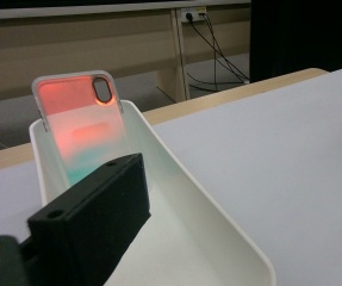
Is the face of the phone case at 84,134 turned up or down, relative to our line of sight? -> down
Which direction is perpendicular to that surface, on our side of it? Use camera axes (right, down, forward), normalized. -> (0.36, 0.36, -0.86)
